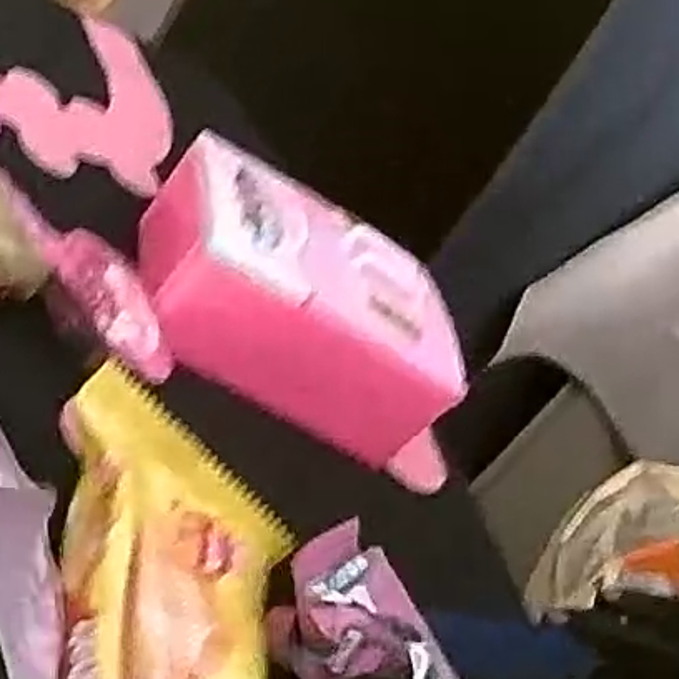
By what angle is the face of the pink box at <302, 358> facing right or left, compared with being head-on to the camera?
7° right
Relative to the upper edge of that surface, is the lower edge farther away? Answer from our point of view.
Yep
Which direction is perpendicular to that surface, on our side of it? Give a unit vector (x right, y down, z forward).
(0.13, 0.62, -0.77)
